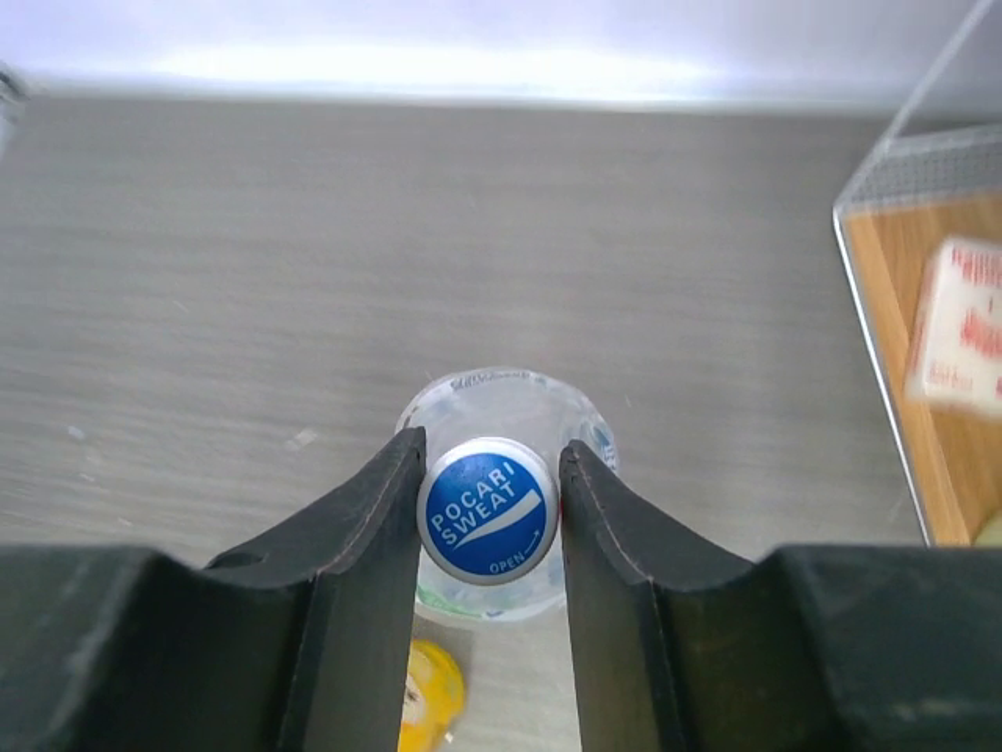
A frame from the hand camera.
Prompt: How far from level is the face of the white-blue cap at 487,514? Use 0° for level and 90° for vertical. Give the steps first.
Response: Normal (right, down, forward): [-0.03, -0.06, -1.00]
Up: [-0.15, -0.30, -0.94]
Result: 16°.

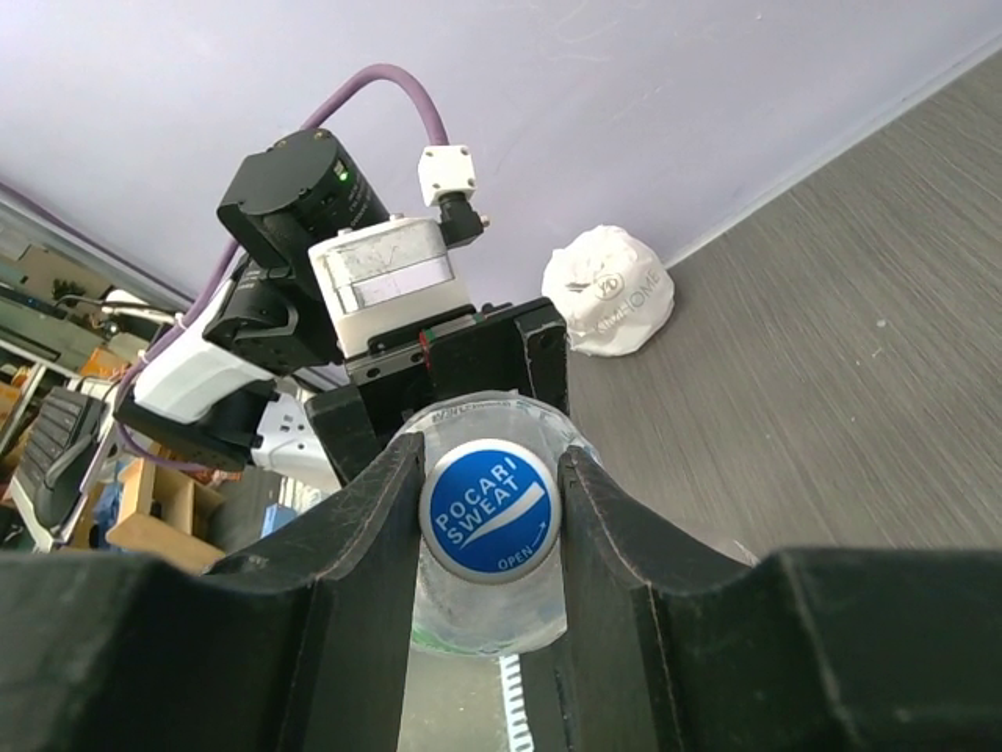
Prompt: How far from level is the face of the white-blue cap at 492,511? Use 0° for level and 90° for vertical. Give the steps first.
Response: Normal (right, down, forward): [0.03, -0.19, -0.98]
Up: [-0.63, -0.47, -0.62]
Result: 47°.

